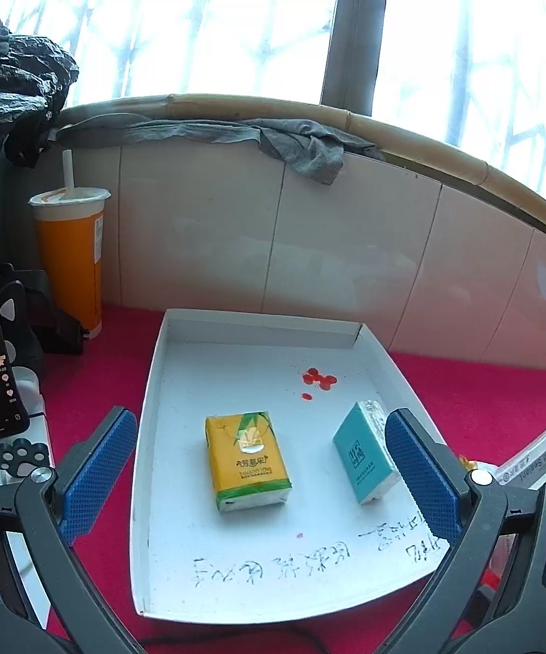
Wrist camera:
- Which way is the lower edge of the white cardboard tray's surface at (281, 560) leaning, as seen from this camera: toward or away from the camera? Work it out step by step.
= Normal (right, down, forward): (0.18, -0.83, -0.52)
Result: toward
